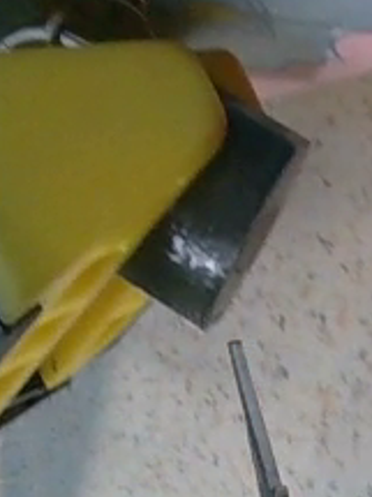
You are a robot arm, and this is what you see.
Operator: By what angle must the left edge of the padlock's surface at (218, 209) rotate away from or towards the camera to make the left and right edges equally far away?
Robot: turn it towards the camera by 18°
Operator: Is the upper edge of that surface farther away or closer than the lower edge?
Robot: closer
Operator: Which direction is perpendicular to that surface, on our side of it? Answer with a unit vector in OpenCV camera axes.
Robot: x=-0.34, y=0.20, z=-0.92
